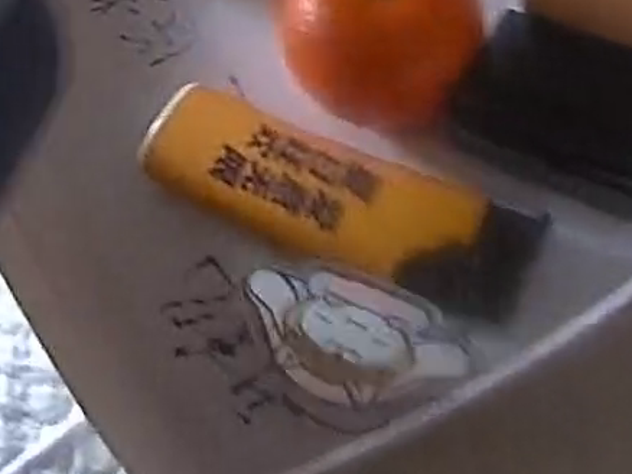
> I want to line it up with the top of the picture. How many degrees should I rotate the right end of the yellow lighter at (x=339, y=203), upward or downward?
turn it upward by 24°
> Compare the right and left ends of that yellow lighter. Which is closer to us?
the right end
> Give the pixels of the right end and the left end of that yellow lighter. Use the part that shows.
(x=527, y=277) and (x=157, y=113)
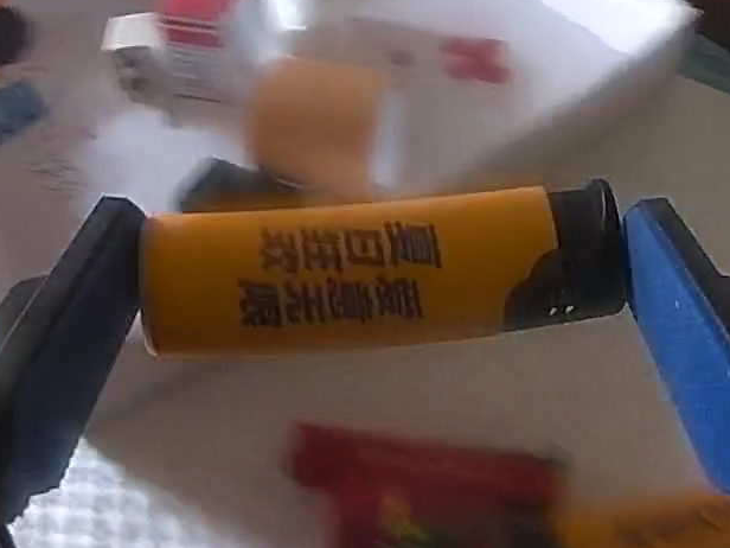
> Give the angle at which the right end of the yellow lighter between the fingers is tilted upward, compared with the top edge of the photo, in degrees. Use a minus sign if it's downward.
4
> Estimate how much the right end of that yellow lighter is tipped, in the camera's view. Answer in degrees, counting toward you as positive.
-5
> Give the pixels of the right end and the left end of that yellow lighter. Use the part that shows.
(x=623, y=248) and (x=139, y=284)
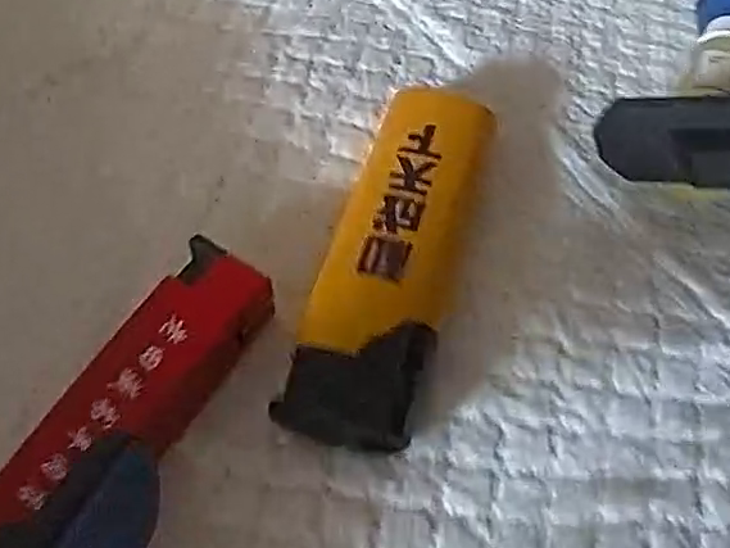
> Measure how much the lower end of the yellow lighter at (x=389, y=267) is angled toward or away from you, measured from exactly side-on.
toward me by 34°
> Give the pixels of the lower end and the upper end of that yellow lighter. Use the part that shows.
(x=338, y=446) and (x=442, y=89)
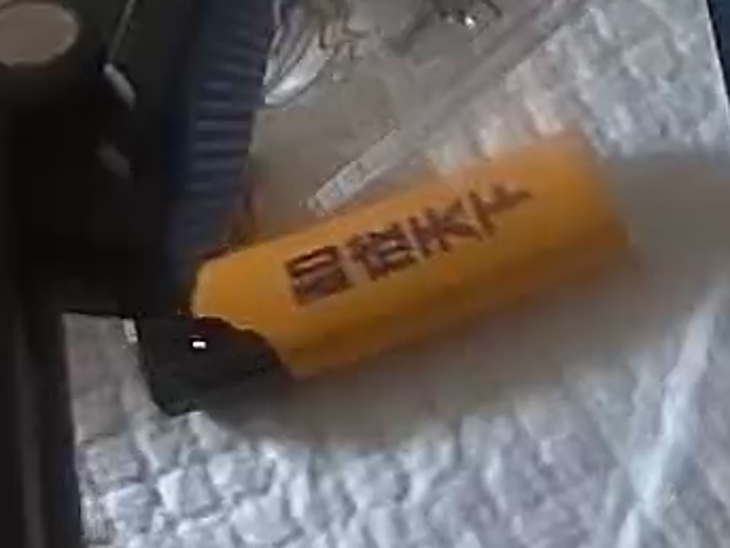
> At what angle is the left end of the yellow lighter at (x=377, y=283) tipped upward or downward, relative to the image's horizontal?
downward by 20°
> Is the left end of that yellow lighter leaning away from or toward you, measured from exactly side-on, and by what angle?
away from me by 6°
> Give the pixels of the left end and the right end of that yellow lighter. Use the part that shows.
(x=138, y=362) and (x=611, y=186)
